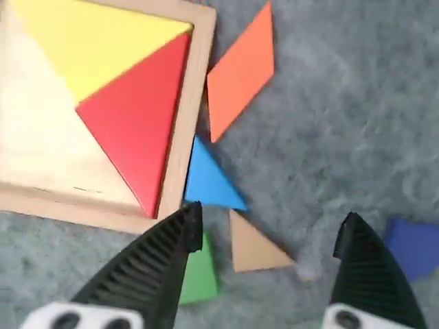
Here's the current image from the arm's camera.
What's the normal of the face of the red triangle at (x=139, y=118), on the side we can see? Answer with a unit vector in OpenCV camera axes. (0.00, 0.06, -1.00)
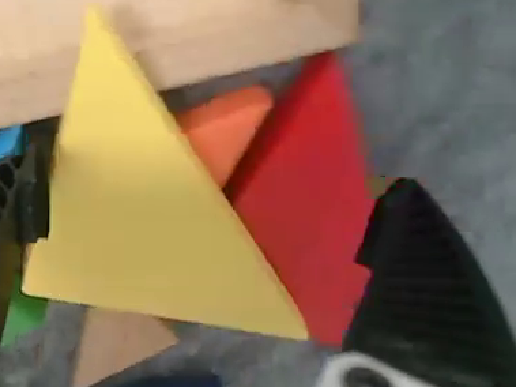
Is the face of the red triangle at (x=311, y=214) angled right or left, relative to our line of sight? right
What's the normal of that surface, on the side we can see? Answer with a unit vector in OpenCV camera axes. (0.34, 0.54, -0.77)
